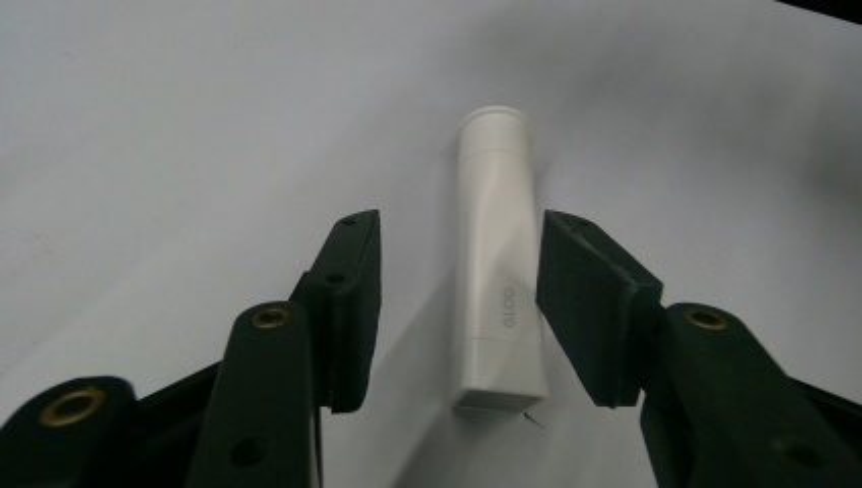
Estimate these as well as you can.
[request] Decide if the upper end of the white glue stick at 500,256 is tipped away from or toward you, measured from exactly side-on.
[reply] Away from me.
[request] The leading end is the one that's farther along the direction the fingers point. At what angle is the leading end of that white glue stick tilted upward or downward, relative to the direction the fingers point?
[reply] 41 degrees upward.
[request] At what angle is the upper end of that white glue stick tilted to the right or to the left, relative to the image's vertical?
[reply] 1 degree to the right.
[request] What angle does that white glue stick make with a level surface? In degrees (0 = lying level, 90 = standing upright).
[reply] 4 degrees.
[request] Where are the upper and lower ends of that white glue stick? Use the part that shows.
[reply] 503,106 and 497,408
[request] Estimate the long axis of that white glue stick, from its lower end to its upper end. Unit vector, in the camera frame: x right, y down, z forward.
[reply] x=0.10, y=-0.85, z=0.51
